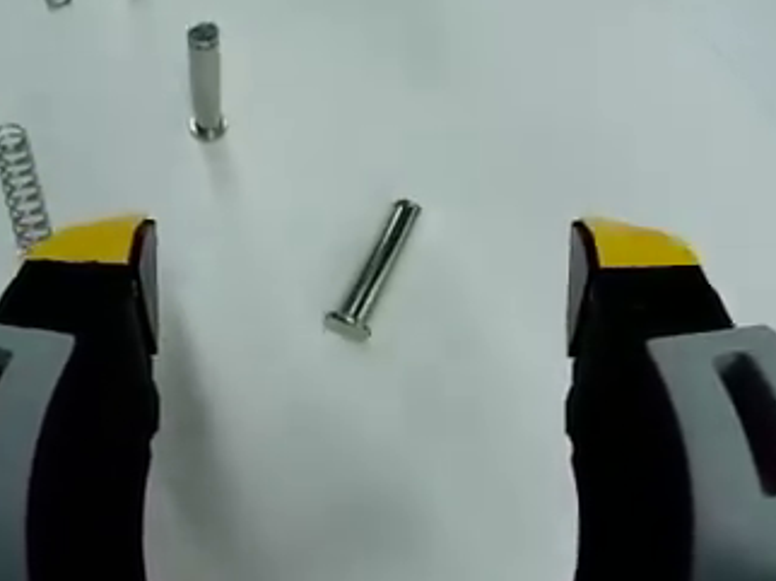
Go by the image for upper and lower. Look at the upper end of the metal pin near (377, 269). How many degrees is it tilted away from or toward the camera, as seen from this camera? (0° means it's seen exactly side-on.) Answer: 20° away
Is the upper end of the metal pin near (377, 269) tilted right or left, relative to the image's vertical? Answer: right
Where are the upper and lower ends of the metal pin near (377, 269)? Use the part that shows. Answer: (410, 201) and (342, 335)
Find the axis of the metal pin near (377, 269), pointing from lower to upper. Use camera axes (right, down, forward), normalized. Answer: (0.40, -0.87, 0.30)
